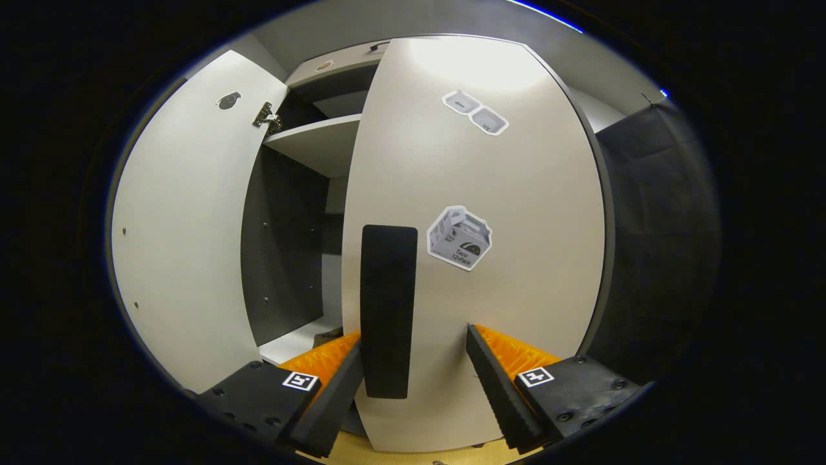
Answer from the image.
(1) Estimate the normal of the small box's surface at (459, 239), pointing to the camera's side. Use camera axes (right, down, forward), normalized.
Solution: [-0.08, -0.06, -1.00]
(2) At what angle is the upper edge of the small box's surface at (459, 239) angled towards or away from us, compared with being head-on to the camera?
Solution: 1 degree away
